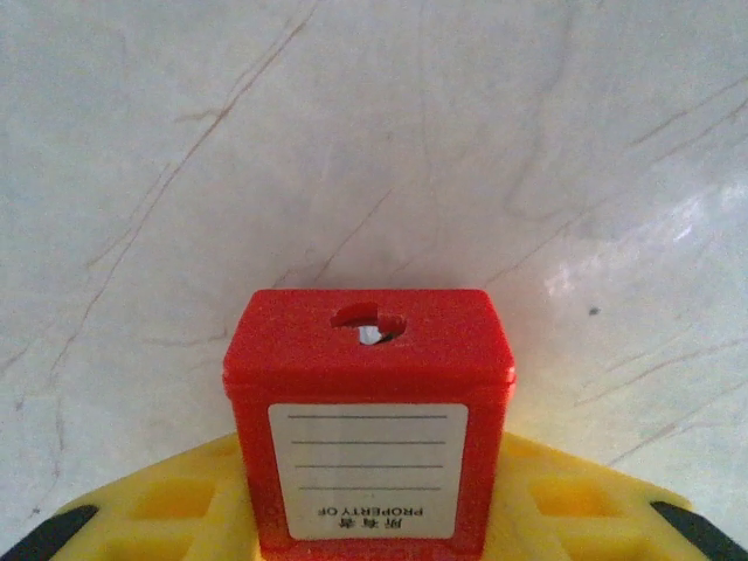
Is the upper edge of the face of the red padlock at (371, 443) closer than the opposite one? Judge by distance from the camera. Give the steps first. Normal (right, down, forward): [-0.01, 0.42, -0.91]
Result: yes
